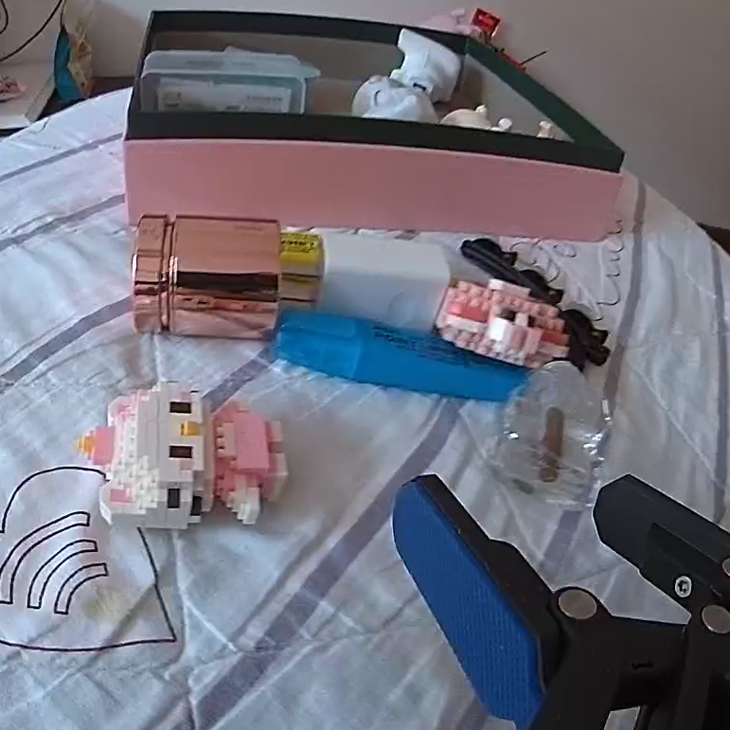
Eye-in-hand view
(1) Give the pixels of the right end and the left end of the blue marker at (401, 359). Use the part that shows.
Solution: (523, 387) and (277, 331)
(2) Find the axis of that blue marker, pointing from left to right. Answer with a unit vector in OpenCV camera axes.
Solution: (0.96, 0.22, 0.18)
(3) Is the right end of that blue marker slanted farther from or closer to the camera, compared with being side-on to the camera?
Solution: Farther
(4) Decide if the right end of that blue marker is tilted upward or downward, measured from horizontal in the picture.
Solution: Down
